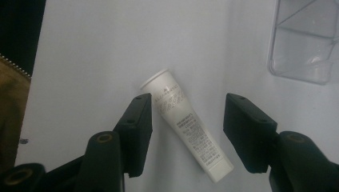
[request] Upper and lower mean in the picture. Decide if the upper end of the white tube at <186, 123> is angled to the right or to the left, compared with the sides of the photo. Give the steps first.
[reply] Ends: upper <152, 76>; lower <224, 176>
Result: Left.
